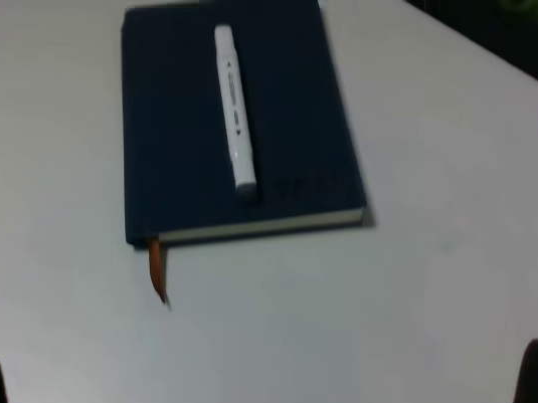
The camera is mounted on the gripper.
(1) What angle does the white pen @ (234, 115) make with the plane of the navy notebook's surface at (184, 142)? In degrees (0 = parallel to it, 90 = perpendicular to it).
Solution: 1°
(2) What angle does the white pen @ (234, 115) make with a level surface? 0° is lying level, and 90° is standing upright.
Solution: 1°
